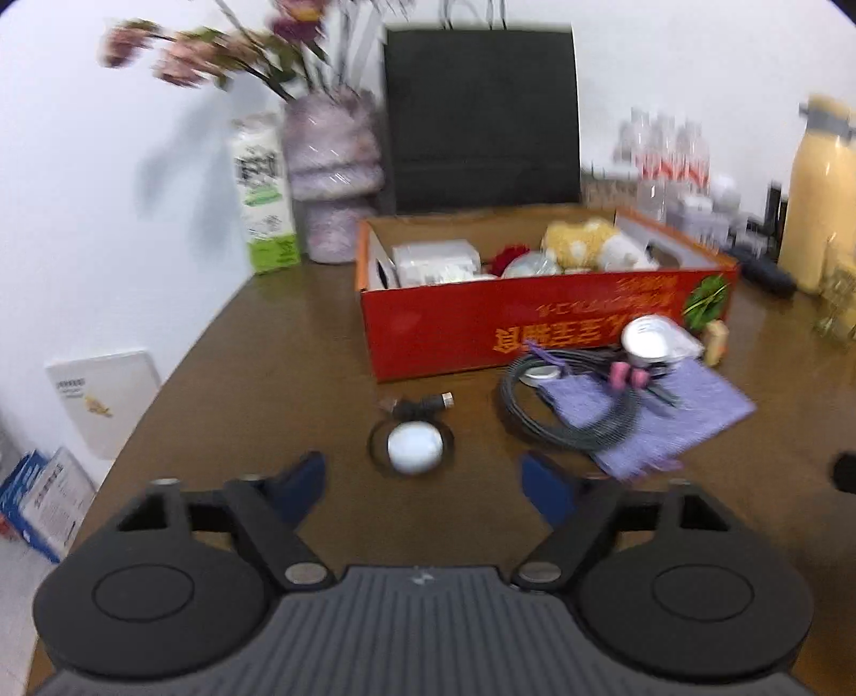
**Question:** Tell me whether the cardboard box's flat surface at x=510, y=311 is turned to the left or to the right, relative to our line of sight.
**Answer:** To the right

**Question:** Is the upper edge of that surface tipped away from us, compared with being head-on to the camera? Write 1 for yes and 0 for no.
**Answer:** 0

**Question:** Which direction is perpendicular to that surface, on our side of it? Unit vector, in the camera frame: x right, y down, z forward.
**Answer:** (0.13, 0.54, -0.83)

